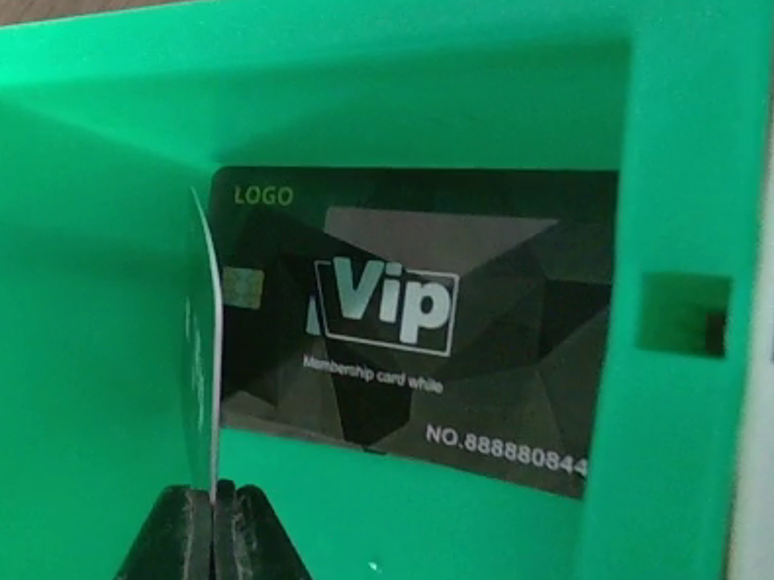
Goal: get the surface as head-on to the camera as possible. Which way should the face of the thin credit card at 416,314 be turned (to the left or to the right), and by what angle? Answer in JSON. {"turn": "right", "degrees": 22}
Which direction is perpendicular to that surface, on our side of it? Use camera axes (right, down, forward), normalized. (-0.41, -0.03, -0.91)
